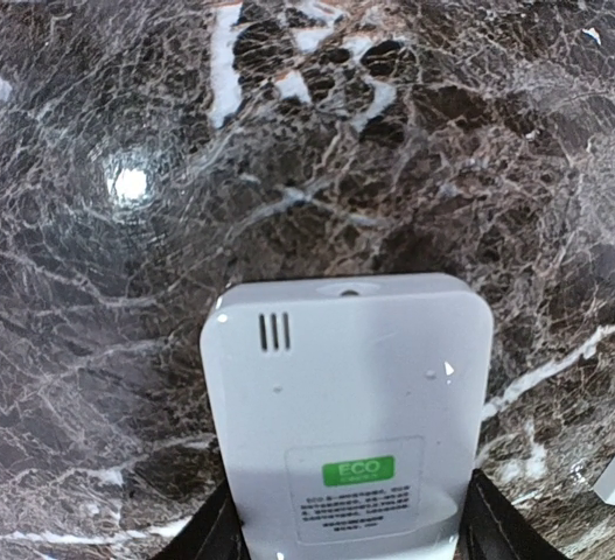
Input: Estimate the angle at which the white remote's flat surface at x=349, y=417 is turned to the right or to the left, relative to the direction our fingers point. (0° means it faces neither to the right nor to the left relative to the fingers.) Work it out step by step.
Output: Normal (right, down, forward): [0.01, 0.23, -0.97]
Fingers: [0.09, -0.40, 0.91]
Result: to the right by 7°
